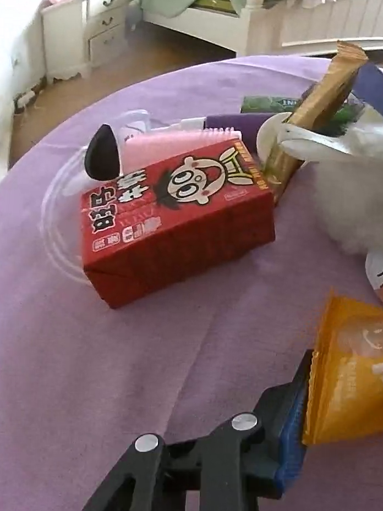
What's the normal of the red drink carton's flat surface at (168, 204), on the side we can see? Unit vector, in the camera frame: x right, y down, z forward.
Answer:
x=-0.20, y=-0.61, z=-0.77
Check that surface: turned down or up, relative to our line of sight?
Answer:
up
